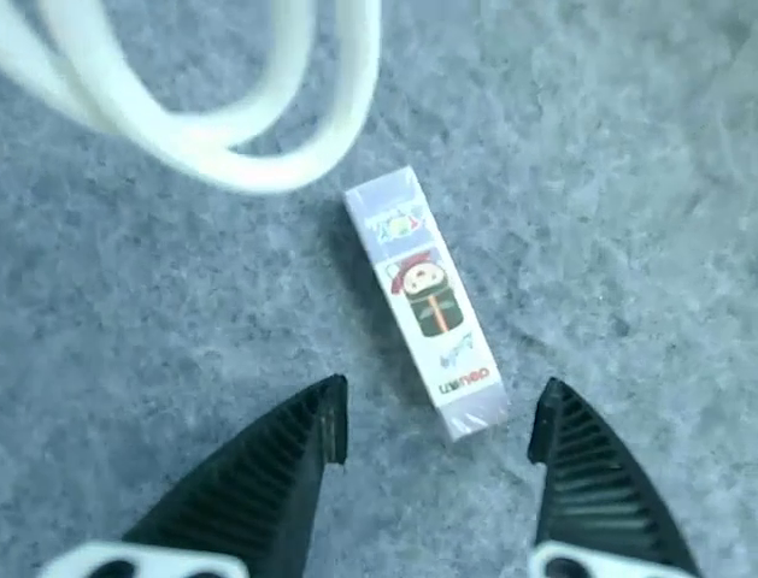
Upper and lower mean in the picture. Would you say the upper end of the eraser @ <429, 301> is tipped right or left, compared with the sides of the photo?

left

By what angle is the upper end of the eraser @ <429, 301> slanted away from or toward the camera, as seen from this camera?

toward by 8°

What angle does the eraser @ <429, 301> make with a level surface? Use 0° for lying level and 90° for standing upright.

0°

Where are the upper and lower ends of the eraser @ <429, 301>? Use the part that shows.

<378, 177> and <480, 430>

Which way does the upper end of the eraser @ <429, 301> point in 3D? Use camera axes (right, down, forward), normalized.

x=-0.38, y=-0.92, z=-0.07

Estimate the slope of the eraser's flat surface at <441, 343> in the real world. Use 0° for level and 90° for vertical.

2°

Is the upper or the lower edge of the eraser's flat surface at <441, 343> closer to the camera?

upper

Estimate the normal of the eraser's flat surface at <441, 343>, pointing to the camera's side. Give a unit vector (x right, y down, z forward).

x=0.06, y=0.08, z=-1.00

